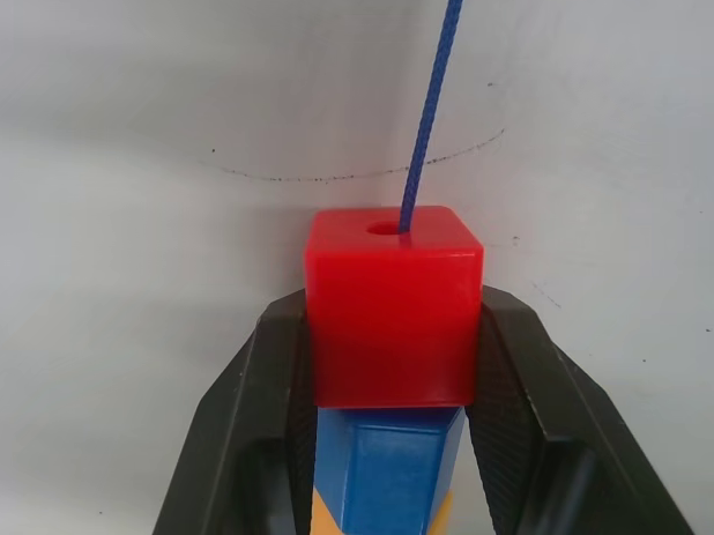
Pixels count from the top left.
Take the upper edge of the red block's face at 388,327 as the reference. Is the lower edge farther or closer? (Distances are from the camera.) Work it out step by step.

Normal (right, down, forward): x=0.00, y=0.31, z=-0.95
Result: farther

